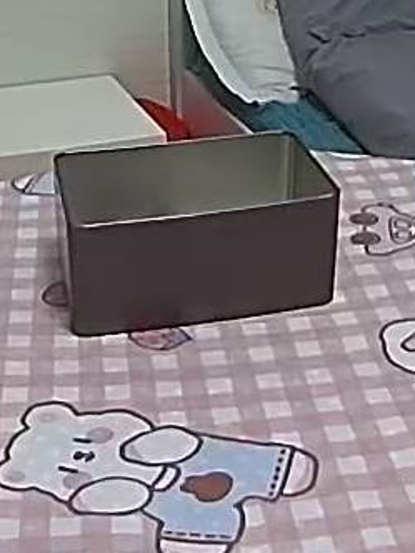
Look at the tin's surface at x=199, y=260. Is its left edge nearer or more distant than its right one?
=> nearer
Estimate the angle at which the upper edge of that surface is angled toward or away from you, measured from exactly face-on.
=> toward by 29°
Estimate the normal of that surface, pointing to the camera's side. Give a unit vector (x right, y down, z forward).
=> [0.22, 0.49, -0.84]
